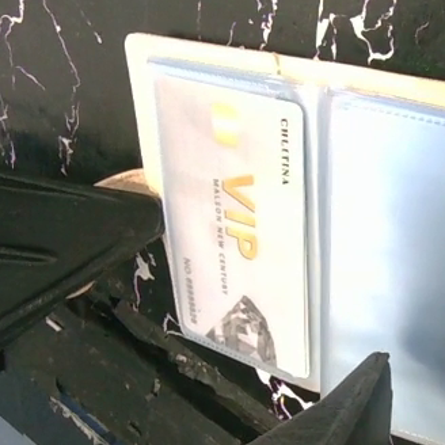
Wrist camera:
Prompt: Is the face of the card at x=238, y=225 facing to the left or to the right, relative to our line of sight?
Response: left

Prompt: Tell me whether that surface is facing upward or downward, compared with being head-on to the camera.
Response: down

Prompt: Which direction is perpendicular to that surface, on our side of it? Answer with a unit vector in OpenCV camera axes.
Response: (-0.74, 0.26, -0.62)

